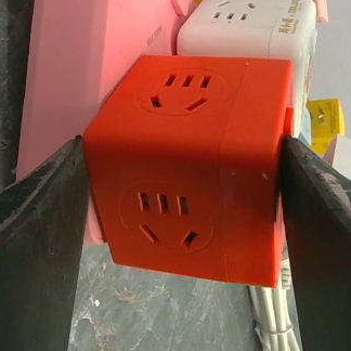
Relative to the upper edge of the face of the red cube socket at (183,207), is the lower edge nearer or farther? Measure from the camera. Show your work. Normal (right, down, forward): x=-0.27, y=0.64, z=-0.72
Result: Farther
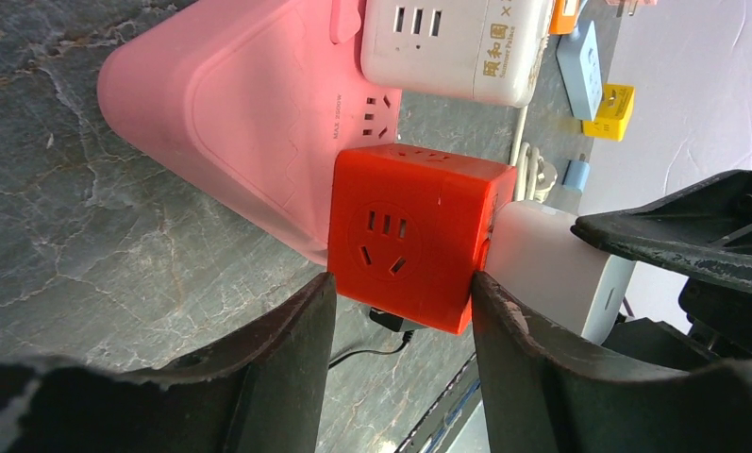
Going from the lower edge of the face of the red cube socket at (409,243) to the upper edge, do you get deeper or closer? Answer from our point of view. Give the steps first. Normal (right, down, forward): x=-0.42, y=0.19, z=-0.88
Result: Closer
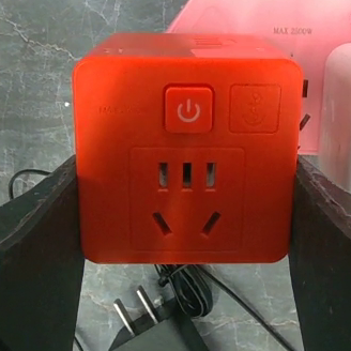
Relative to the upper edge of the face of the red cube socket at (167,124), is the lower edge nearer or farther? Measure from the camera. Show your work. Normal (right, down, forward): x=-0.01, y=0.34, z=-0.94
Result: Farther
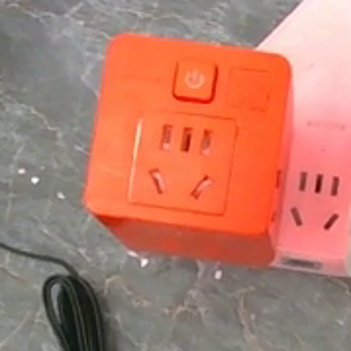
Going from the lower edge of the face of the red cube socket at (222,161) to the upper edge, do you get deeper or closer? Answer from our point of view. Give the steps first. Normal (right, down, forward): x=-0.15, y=-0.27, z=-0.95
Result: Deeper
